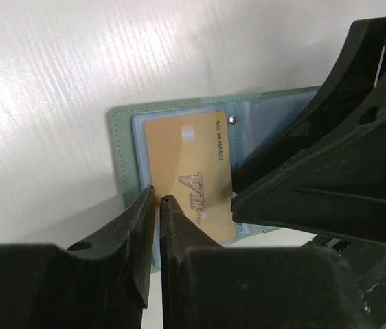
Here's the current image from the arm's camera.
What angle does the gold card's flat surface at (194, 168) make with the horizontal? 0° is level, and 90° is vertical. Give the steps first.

Normal (right, down, forward): x=0.41, y=0.10, z=-0.90
Up: x=0.46, y=0.13, z=-0.88
Result: 4°

